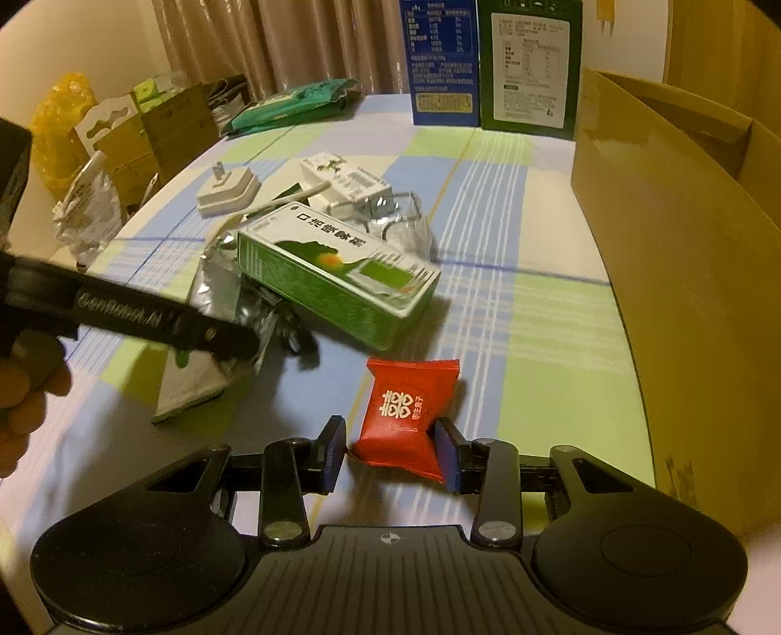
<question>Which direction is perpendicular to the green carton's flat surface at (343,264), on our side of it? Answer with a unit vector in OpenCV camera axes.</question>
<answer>(0.21, -0.64, -0.74)</answer>
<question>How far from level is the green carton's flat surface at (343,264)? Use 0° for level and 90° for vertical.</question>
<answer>18 degrees</answer>
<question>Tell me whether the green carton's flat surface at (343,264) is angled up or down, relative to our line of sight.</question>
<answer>up</answer>
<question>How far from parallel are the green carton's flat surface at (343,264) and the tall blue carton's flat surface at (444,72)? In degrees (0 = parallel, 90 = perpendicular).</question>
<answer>86 degrees</answer>
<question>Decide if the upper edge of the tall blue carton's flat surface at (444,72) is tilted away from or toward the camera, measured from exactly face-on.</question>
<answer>toward</answer>
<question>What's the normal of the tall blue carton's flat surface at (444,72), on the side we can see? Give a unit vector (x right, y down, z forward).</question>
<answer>(-0.25, 0.74, -0.62)</answer>
